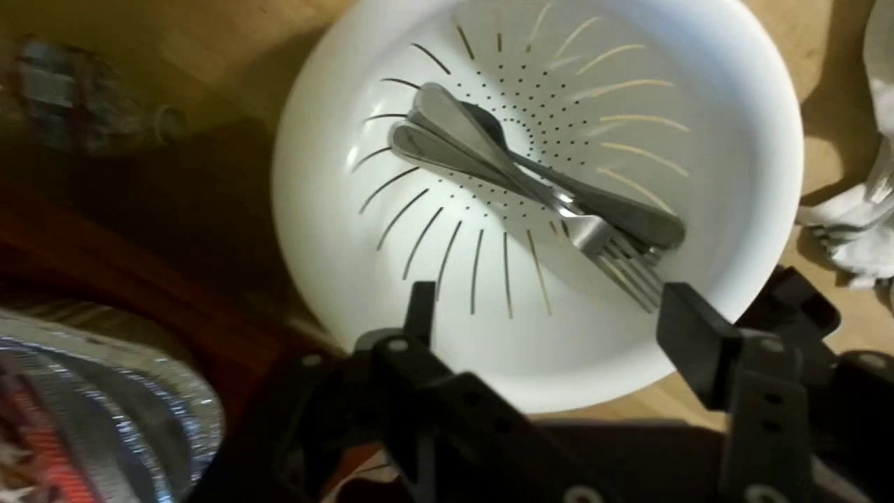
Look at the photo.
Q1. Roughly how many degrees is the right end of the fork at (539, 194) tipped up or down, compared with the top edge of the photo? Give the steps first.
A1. Ends: right (668, 296); left (414, 95)
Result: Down by 38 deg

